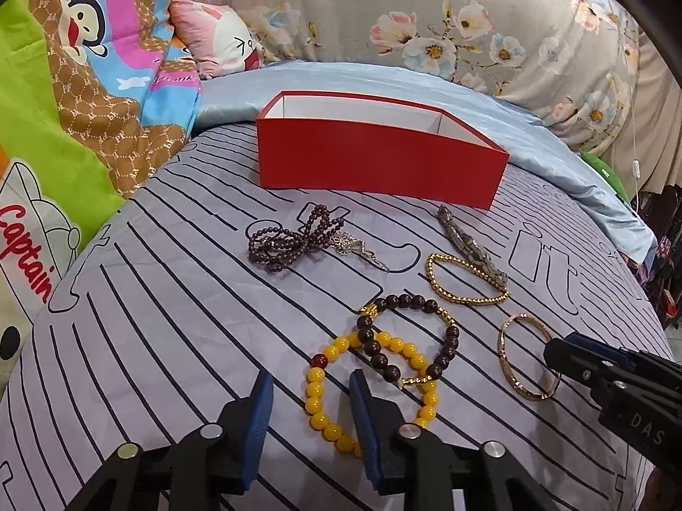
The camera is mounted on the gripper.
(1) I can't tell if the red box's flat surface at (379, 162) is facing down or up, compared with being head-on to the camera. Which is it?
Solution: down
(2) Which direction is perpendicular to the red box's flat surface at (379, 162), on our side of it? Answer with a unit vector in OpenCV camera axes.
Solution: [0.05, 0.67, -0.74]
